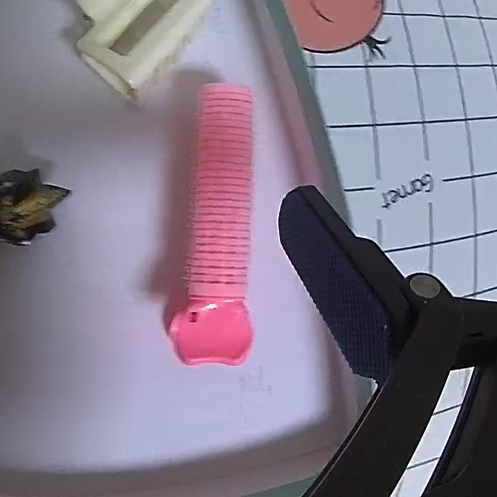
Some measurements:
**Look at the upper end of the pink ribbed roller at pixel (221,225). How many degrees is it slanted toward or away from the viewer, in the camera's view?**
away from the viewer by 6°

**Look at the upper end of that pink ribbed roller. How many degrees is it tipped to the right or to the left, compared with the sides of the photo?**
to the right by 3°

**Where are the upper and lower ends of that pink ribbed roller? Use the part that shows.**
(224,83) and (209,366)

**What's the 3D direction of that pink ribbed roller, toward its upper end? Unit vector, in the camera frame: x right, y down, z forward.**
x=0.02, y=-1.00, z=0.05

